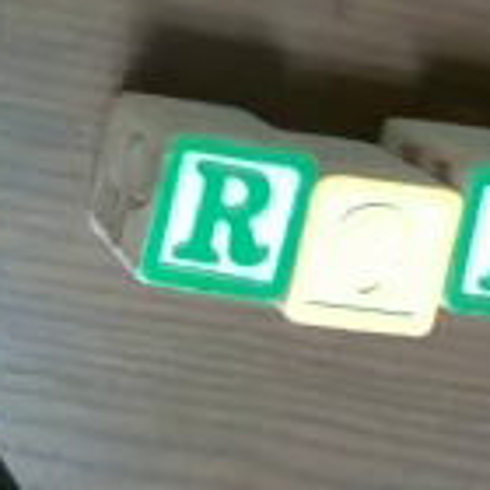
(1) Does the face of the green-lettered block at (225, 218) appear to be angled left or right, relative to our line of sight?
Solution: right
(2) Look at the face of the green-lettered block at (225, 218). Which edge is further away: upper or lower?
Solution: lower
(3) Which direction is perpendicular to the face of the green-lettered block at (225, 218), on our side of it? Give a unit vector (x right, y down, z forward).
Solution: x=0.40, y=0.35, z=-0.85
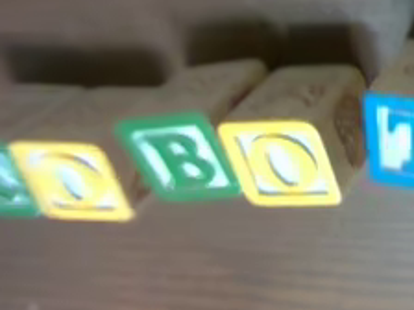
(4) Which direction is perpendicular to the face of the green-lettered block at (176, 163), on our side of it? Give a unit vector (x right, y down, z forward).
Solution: x=-0.56, y=0.55, z=-0.62
